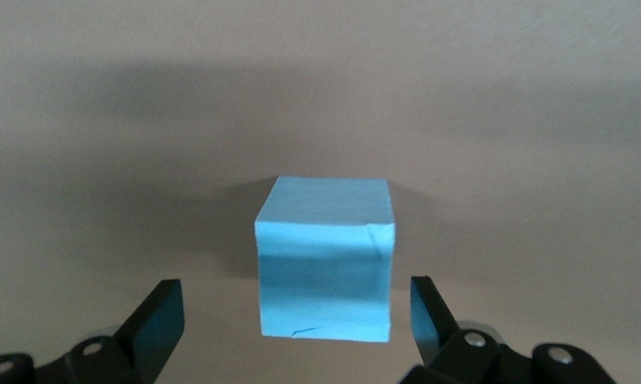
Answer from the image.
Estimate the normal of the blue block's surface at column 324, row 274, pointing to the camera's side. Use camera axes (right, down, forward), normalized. [-0.08, 0.33, -0.94]
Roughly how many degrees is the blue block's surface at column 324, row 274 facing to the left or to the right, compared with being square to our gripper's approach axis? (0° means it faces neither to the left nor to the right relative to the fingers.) to the left by 5°
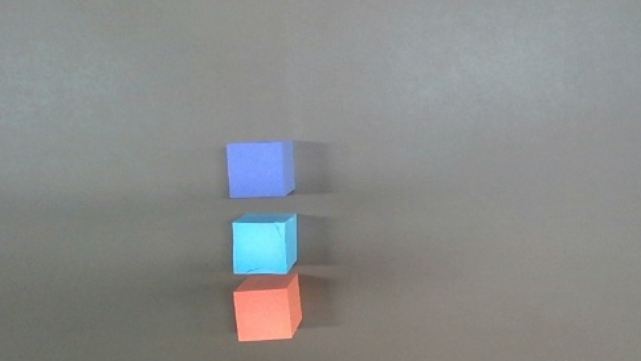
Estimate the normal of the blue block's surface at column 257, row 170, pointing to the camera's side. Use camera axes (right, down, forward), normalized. [-0.17, 0.15, -0.97]
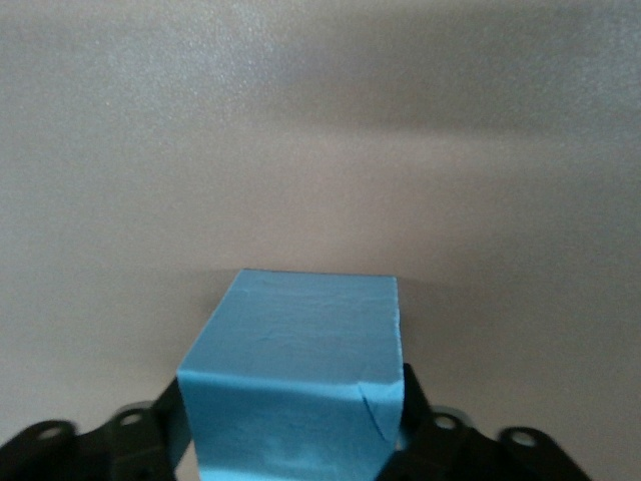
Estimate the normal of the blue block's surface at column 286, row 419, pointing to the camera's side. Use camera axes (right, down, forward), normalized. [-0.08, 0.37, -0.93]
